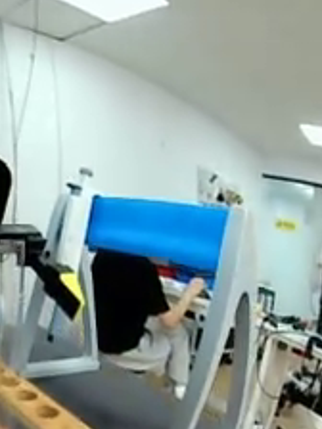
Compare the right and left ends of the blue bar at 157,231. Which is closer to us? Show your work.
Ends: right 226,245; left 87,220
Axis, left to right (right, down, forward): x=0.79, y=0.05, z=-0.62
Result: the right end
